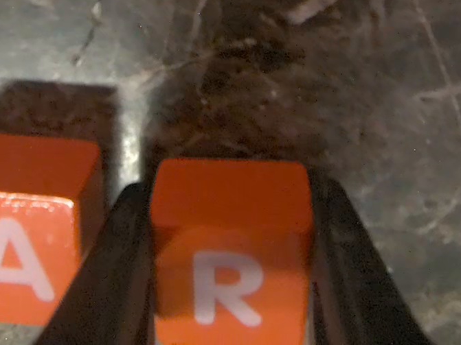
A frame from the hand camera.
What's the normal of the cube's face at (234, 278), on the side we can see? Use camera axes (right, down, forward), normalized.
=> (-0.01, 0.62, -0.79)
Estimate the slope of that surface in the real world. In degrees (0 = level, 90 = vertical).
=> 3 deg
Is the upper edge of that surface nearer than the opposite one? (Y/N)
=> Y
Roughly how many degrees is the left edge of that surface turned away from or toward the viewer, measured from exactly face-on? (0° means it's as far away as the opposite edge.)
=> 1 deg away
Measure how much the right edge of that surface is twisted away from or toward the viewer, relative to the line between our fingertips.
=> 1 deg toward
